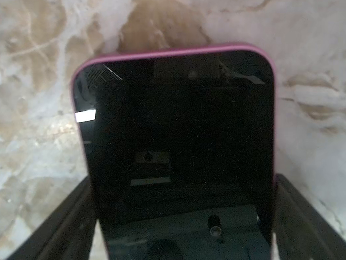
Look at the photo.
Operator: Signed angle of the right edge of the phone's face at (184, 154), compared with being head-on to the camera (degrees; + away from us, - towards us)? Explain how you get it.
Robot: Normal (right, down, forward): x=-0.04, y=0.44, z=-0.90
Result: 0
